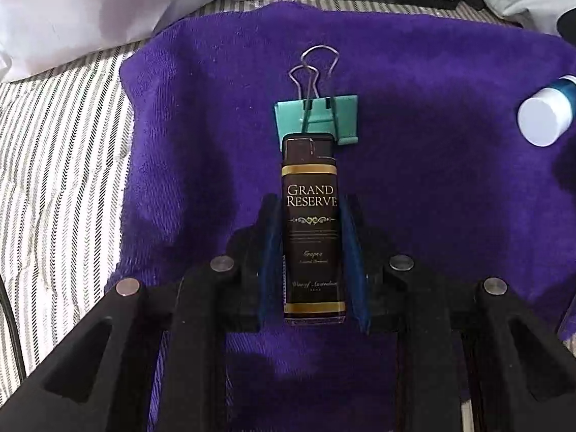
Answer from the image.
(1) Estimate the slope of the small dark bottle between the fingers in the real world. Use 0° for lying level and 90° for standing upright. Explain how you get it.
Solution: Ends: upper (307, 133); lower (314, 324)
Axis, lower to upper (right, down, forward): (-0.01, -0.97, 0.23)
Up: (0.02, -0.25, -0.97)
Result: 1°
